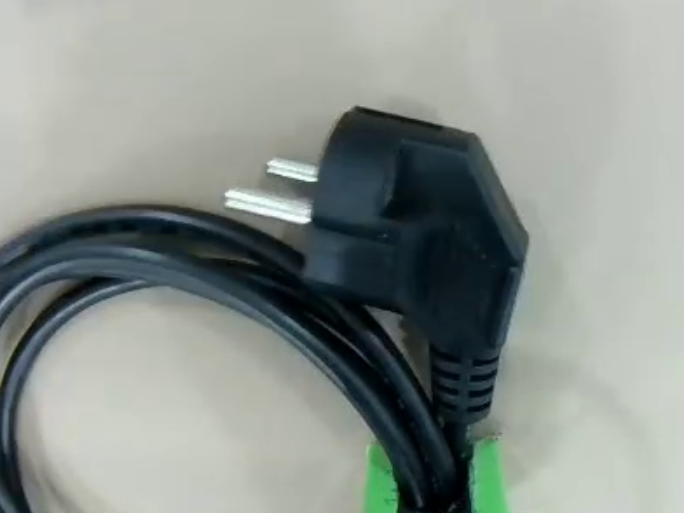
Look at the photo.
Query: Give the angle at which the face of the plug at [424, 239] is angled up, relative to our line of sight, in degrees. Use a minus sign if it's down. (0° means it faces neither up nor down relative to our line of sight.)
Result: -16
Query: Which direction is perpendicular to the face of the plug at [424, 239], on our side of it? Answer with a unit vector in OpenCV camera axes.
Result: (-0.24, 0.30, -0.92)
